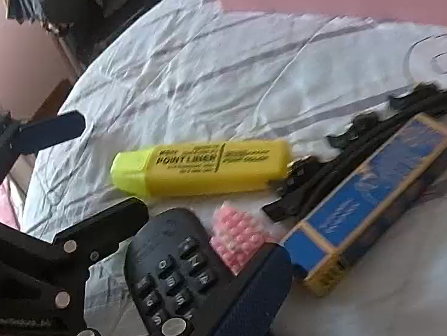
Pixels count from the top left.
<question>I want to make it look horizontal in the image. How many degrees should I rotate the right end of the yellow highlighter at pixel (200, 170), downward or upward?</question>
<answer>turn it down by 3°</answer>
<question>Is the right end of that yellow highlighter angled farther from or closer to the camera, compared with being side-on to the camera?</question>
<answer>closer</answer>
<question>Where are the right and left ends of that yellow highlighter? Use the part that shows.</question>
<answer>(294, 166) and (110, 174)</answer>
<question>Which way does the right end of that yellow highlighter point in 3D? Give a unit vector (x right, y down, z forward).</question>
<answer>(0.88, -0.05, -0.47)</answer>
